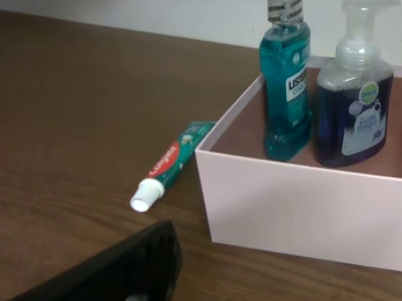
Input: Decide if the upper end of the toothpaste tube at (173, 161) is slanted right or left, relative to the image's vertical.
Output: Right.
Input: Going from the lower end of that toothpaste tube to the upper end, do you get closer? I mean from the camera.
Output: No.
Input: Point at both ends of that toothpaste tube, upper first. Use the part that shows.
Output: (207, 117) and (135, 209)
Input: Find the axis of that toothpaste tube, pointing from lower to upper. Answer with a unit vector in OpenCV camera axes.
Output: (0.35, -0.55, 0.76)
